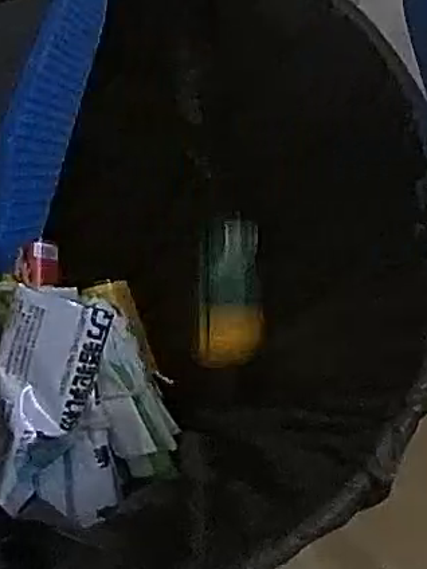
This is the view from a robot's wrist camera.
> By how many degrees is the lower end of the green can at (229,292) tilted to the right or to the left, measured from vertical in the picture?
0 degrees
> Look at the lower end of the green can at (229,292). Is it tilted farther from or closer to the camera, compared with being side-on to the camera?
farther
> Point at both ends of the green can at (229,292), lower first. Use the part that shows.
(229,369) and (230,215)
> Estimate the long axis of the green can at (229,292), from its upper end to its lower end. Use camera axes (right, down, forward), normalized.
(-0.01, 0.99, 0.17)
